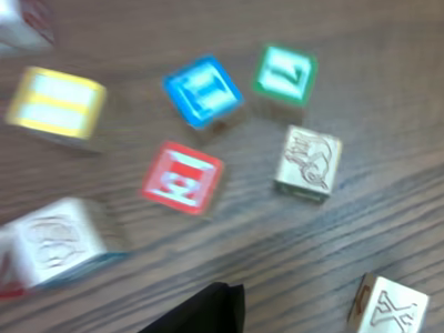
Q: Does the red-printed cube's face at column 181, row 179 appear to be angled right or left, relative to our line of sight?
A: left
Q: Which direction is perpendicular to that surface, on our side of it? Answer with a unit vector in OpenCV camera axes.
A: x=-0.16, y=-0.15, z=-0.98
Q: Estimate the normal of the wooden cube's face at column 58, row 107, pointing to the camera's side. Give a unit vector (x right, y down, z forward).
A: x=-0.16, y=-0.19, z=-0.97
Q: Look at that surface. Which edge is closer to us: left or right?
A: the right edge
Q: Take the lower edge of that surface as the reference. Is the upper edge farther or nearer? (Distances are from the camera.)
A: farther
